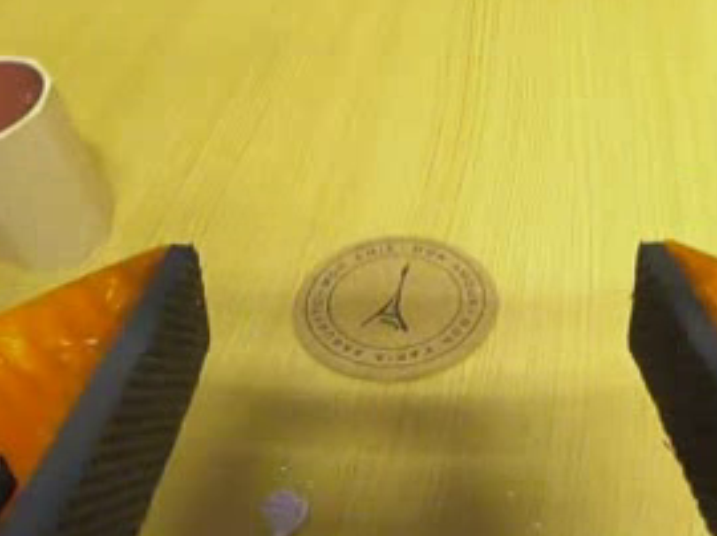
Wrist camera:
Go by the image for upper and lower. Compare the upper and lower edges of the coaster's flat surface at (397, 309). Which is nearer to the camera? the lower edge
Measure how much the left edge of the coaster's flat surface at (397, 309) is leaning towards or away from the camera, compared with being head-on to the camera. away from the camera by 8°
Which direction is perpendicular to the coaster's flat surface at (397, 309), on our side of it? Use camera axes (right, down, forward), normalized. x=-0.14, y=-0.57, z=-0.81
